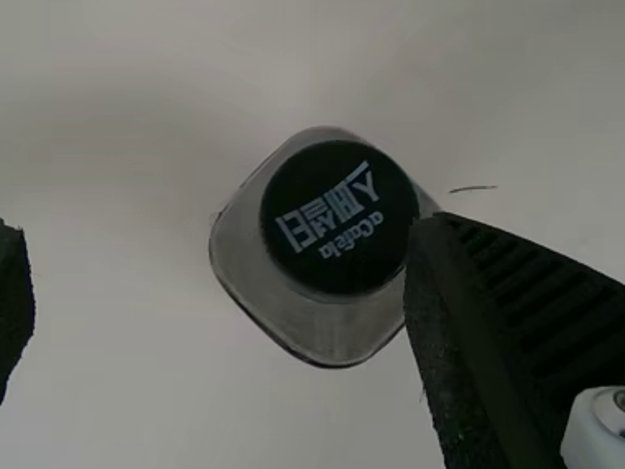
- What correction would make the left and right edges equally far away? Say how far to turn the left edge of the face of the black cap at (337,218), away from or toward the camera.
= turn it 8 deg away from the camera
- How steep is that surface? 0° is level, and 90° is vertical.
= 5 deg
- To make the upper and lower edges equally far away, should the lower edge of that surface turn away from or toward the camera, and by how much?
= turn it 5 deg away from the camera
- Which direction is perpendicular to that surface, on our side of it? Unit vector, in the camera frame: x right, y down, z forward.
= [0.10, -0.06, -0.99]
